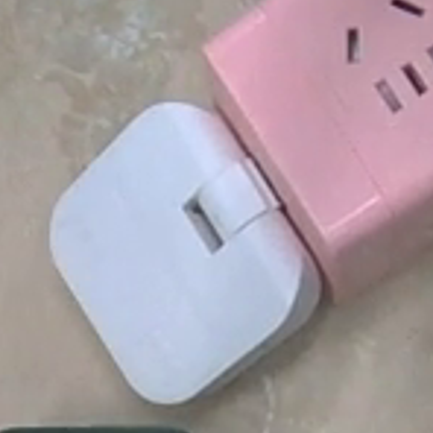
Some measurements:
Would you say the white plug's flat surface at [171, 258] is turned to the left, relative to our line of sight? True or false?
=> True.
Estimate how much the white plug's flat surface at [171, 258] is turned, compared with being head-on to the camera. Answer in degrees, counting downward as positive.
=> 0
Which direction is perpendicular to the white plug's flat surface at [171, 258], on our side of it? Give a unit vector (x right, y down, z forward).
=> x=-0.45, y=-0.02, z=-0.89
